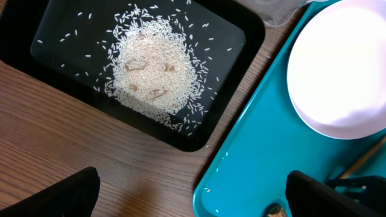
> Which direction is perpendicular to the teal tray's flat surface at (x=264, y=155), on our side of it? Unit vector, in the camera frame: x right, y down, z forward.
x=0.04, y=0.16, z=-0.99
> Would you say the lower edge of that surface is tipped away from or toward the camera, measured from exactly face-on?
Away.
